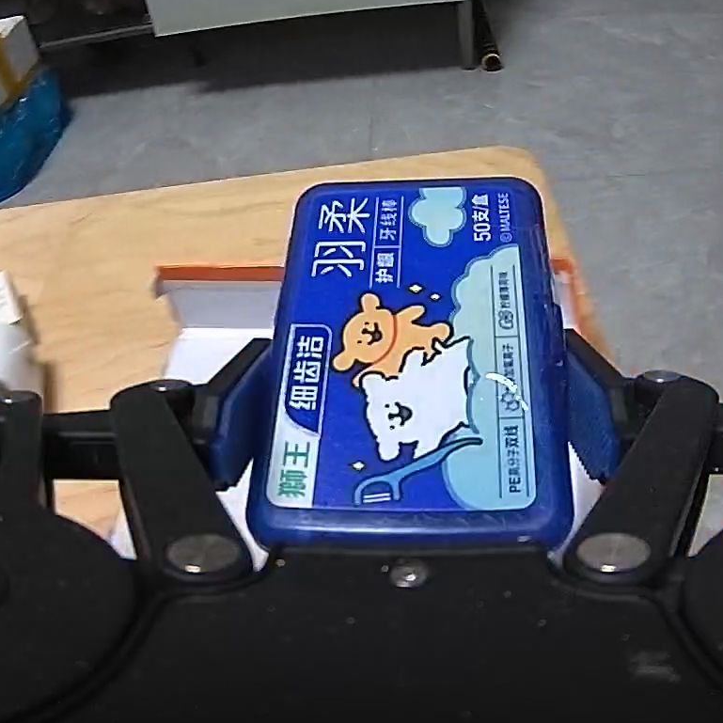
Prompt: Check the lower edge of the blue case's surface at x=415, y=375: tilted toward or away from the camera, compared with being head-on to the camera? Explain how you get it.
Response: Normal (right, down, forward): (-0.11, -0.51, -0.85)
Result: toward the camera

